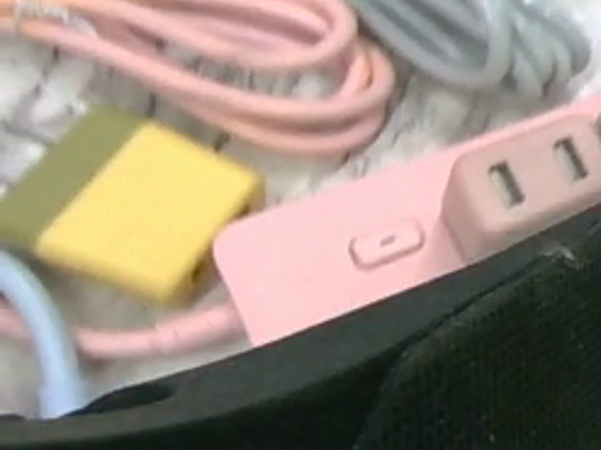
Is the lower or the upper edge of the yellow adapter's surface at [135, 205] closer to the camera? The lower edge.
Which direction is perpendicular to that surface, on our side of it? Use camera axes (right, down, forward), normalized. x=-0.06, y=-0.26, z=-0.96
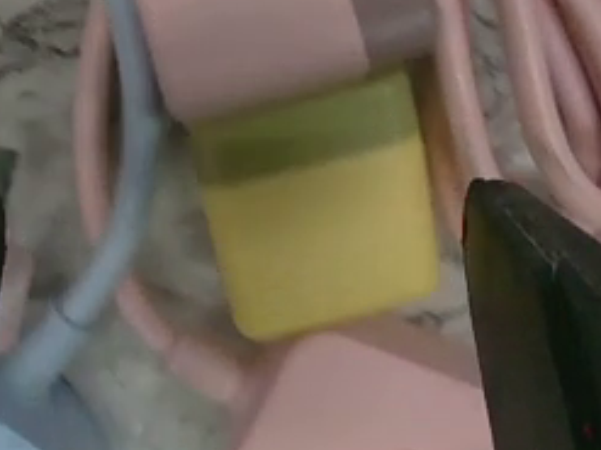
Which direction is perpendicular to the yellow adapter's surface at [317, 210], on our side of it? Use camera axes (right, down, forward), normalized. x=0.15, y=0.34, z=-0.93
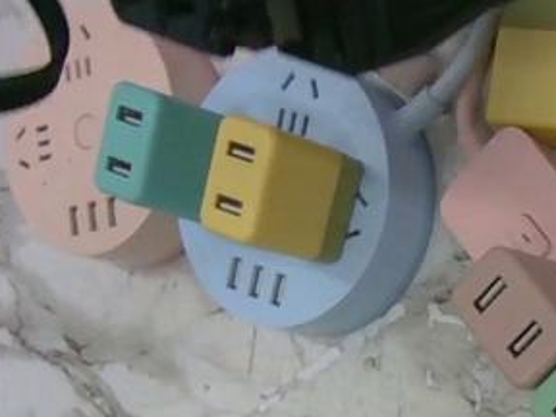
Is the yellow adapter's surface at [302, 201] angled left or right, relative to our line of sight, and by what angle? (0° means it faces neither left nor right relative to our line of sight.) Right by 44 degrees.
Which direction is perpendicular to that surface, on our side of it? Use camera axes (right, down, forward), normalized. x=0.66, y=0.22, z=-0.72
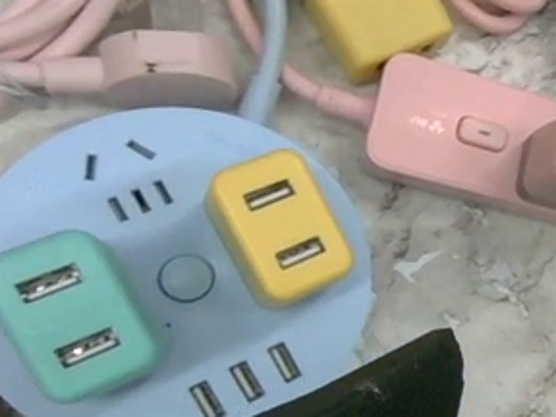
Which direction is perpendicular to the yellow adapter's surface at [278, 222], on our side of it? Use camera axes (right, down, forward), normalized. x=0.07, y=-0.15, z=-0.99
